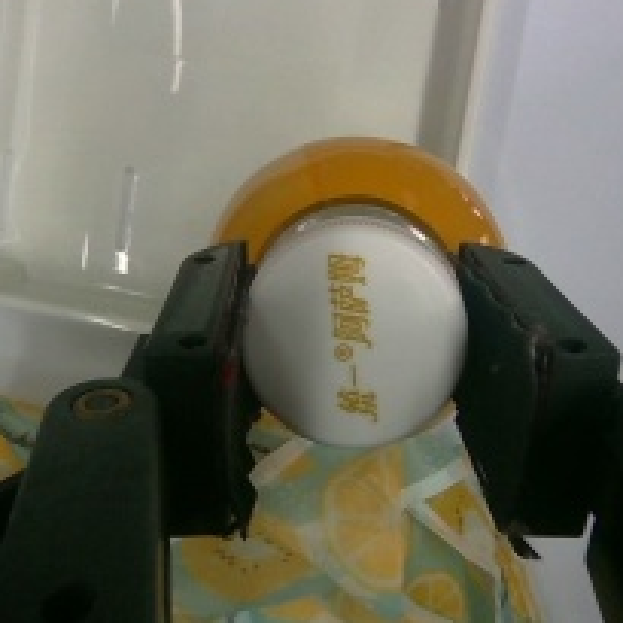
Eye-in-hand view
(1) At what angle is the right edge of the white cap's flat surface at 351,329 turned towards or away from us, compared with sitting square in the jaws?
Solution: 4 deg towards us
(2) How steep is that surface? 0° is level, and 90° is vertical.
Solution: 2 deg
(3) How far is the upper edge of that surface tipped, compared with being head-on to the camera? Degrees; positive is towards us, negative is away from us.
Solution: 13
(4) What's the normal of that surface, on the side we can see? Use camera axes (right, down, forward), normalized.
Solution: x=-0.05, y=0.21, z=-0.98
